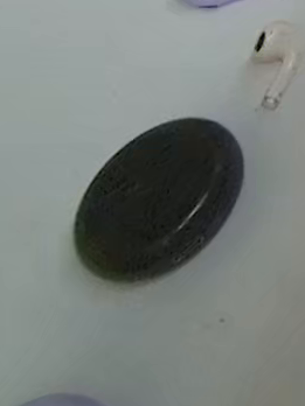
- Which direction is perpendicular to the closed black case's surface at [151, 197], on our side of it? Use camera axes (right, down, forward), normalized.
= [-0.45, -0.45, -0.77]
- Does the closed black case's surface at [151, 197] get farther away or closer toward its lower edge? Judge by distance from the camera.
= closer
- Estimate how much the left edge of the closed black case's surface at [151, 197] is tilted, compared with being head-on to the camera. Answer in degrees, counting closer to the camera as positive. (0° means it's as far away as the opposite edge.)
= -31
